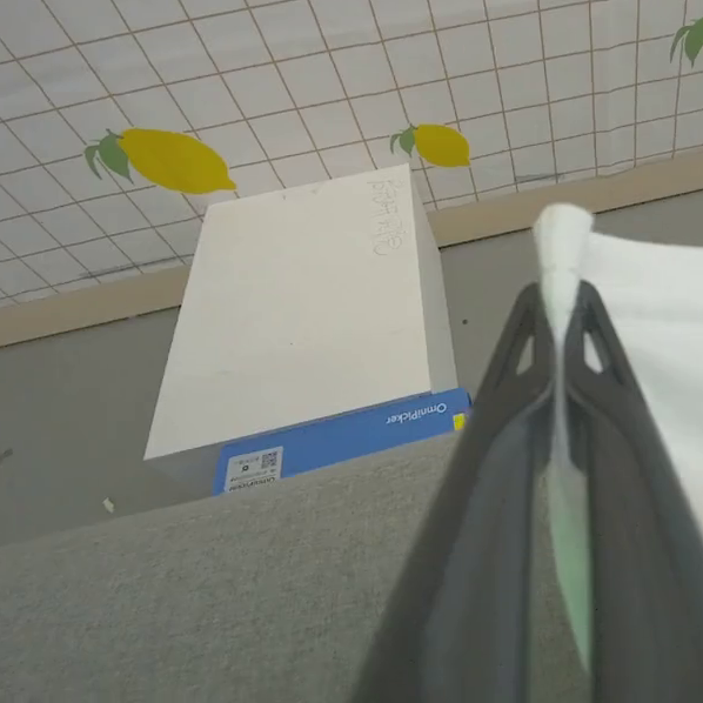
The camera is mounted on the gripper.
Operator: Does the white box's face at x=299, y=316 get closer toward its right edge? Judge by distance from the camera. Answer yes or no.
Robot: yes
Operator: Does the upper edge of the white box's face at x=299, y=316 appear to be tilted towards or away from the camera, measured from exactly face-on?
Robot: away
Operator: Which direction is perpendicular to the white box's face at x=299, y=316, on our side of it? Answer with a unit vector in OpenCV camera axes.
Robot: (-0.35, -0.52, -0.78)
